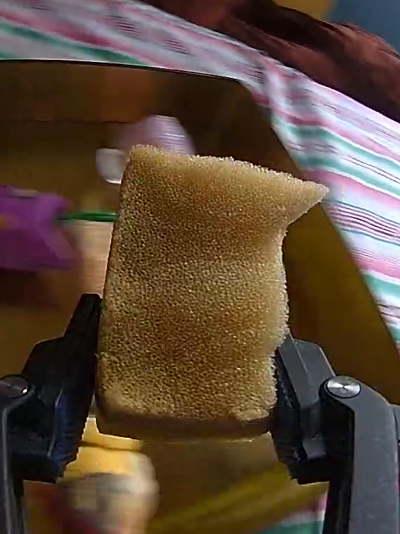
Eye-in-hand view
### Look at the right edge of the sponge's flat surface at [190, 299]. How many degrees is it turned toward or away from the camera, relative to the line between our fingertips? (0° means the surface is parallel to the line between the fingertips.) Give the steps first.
Normal (right, down, forward): [0.03, -0.50, -0.87]
Line between the fingertips: [1.00, 0.00, 0.07]
Result: 2 degrees toward the camera

